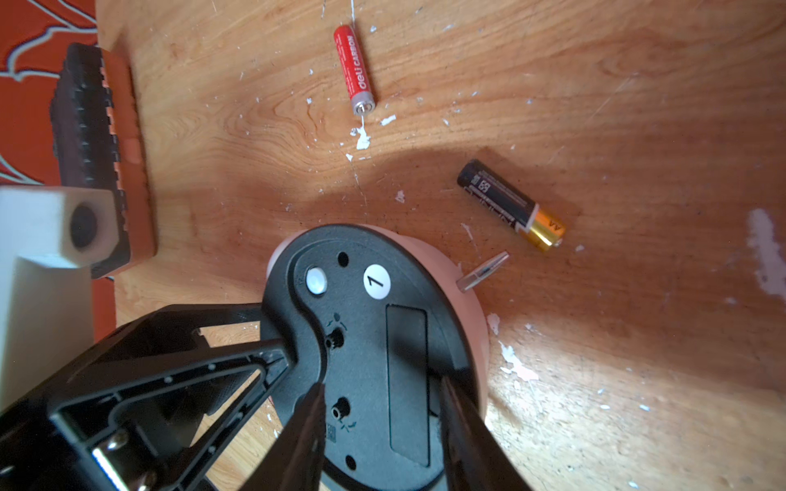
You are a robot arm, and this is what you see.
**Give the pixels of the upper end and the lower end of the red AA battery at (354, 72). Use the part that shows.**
(342, 25) and (365, 114)

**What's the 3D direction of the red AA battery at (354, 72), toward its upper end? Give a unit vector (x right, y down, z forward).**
(-0.26, -0.96, 0.05)

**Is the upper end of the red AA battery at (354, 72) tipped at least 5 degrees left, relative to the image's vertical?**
Yes.

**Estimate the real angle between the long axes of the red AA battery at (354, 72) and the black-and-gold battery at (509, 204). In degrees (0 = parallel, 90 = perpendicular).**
33 degrees.

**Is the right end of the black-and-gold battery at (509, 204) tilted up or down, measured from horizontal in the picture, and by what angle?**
Down by 39 degrees.

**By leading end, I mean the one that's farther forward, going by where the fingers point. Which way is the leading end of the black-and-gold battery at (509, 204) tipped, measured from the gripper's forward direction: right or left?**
Left.

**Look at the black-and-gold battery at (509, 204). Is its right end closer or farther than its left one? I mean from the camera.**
Closer.

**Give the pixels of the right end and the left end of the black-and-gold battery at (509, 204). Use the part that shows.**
(559, 244) and (464, 167)

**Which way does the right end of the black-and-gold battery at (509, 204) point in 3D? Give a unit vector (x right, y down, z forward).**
(0.66, 0.67, -0.34)

